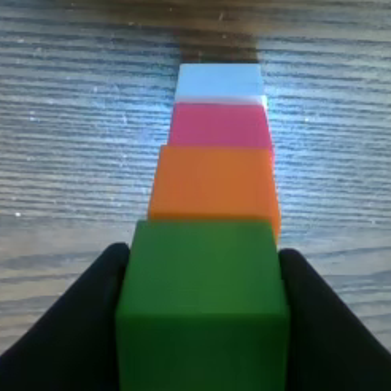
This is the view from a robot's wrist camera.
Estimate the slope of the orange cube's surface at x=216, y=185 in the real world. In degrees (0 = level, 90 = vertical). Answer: 87 deg
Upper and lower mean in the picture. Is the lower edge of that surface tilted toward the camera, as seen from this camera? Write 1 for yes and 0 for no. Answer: 1
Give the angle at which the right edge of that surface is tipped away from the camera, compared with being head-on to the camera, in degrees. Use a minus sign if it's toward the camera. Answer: 1
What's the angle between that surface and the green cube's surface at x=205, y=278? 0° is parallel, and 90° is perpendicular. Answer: 0 deg
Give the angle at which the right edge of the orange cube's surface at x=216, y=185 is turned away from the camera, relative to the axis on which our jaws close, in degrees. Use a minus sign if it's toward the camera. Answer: -1
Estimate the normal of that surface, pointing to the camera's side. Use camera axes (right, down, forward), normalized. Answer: [-0.01, -0.80, -0.60]
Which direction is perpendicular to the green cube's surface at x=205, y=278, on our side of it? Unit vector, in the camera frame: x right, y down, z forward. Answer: [0.00, -0.80, -0.60]
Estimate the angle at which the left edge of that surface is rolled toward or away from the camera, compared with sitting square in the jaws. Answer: 1 deg away from the camera
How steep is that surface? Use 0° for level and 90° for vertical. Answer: 87 deg
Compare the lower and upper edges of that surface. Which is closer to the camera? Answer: the lower edge
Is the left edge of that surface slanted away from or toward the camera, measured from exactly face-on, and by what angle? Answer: 0 deg
